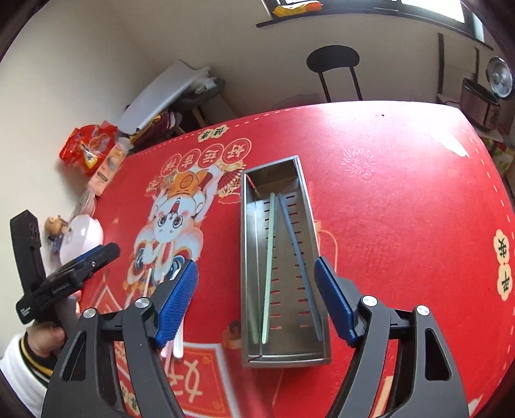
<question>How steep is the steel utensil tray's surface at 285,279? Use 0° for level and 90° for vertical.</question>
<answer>1 degree</answer>
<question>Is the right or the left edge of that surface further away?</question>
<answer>The left edge</answer>
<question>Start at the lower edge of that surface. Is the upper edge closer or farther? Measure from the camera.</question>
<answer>Farther</answer>
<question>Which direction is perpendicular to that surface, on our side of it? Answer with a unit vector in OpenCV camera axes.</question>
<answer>x=-0.35, y=-0.51, z=-0.78</answer>
